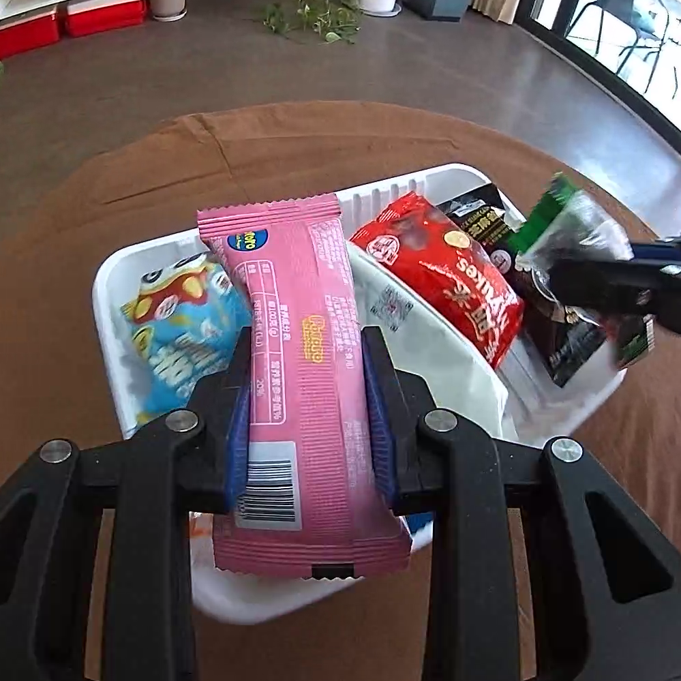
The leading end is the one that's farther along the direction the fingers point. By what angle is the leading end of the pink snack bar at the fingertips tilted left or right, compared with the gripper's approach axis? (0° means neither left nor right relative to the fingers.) Left by 5°.
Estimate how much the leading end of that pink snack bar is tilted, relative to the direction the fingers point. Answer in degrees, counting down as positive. -36
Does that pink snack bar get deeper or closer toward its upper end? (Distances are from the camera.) Deeper.
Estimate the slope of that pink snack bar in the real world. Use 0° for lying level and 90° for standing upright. 0°.
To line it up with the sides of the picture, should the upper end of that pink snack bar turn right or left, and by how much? Turn it right by 4°.
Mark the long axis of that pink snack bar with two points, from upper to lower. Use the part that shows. (292,198) and (321,582)
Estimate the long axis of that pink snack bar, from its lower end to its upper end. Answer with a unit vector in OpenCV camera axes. (-0.11, -0.91, 0.41)
